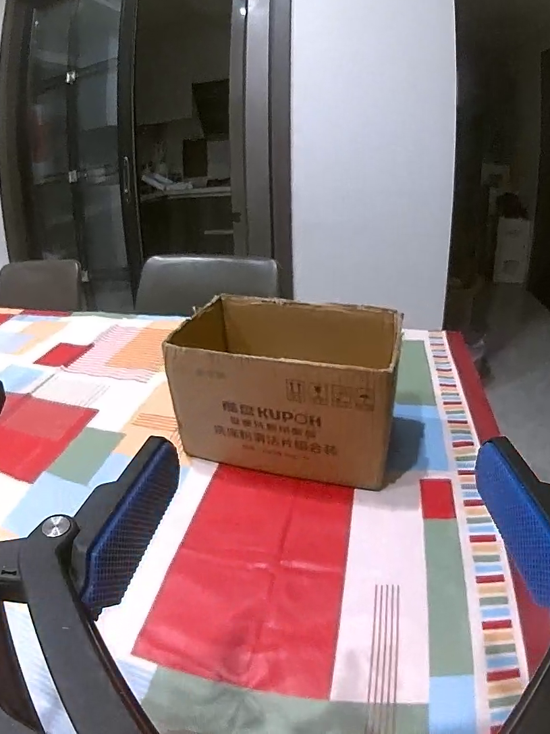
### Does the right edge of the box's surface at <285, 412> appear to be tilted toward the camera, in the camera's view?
Yes.

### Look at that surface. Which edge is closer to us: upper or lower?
The upper edge.

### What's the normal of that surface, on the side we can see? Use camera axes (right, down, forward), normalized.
(-0.33, 0.50, -0.80)

